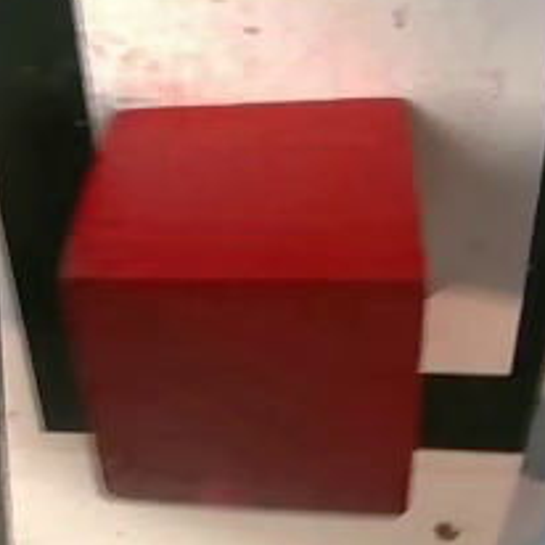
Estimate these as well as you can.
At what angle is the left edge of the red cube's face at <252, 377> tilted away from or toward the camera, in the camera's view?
7° away
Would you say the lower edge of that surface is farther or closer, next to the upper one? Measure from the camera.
farther
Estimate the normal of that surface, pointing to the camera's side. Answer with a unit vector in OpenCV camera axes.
x=-0.07, y=0.56, z=-0.82
